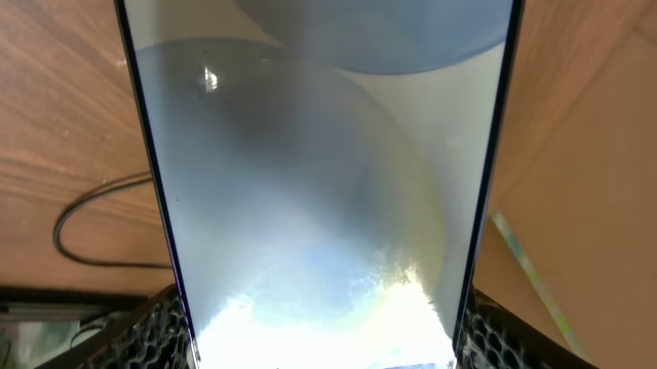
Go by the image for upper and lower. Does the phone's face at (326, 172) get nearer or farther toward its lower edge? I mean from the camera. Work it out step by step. Normal (right, down, forward): x=-0.01, y=0.37, z=-0.93
Result: farther
